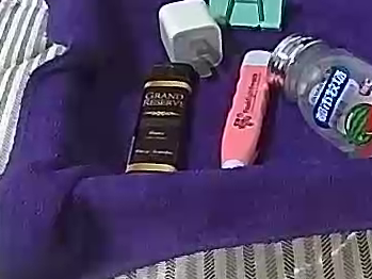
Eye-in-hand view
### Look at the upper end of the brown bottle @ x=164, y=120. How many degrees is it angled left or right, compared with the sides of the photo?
right by 12 degrees

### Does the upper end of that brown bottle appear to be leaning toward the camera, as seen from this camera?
no

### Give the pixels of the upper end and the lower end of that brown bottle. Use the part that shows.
x=177, y=61 and x=152, y=180

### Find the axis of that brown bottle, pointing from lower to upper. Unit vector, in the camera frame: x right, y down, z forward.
(0.12, -0.70, 0.71)

